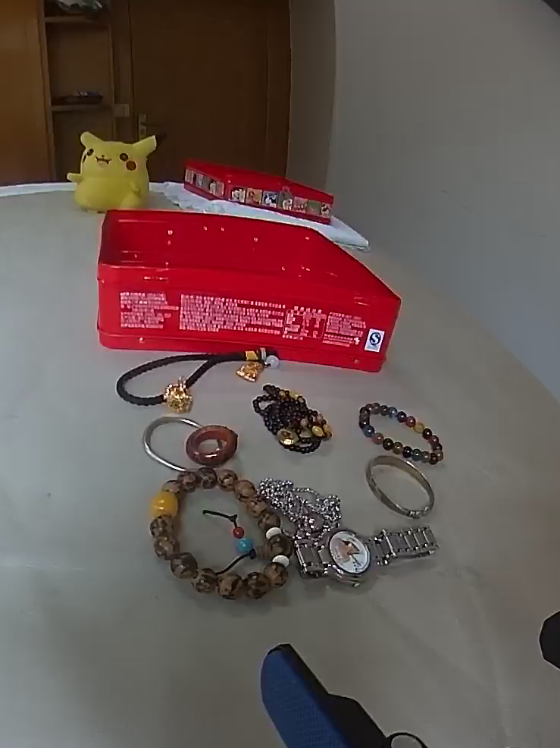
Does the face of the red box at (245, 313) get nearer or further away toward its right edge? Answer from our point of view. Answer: further away
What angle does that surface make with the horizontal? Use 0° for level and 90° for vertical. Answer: 89 degrees
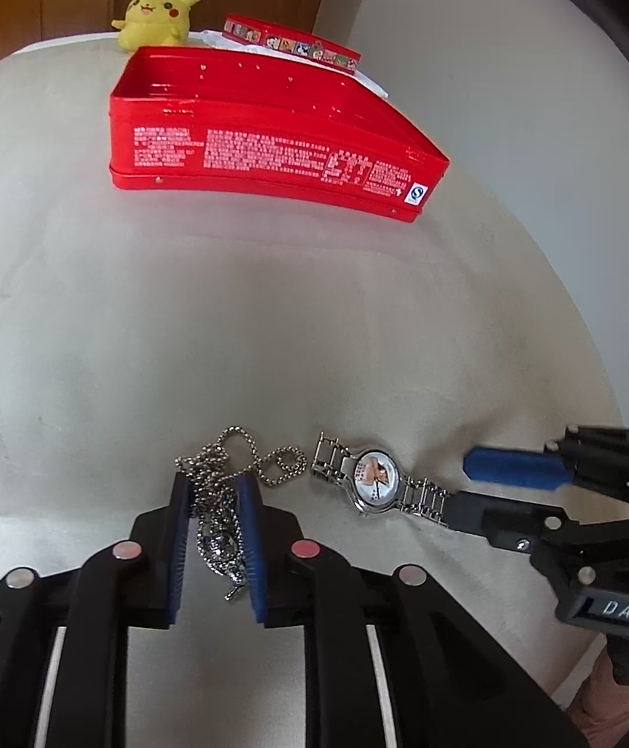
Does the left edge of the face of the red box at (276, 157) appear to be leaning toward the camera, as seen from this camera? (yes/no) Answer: yes
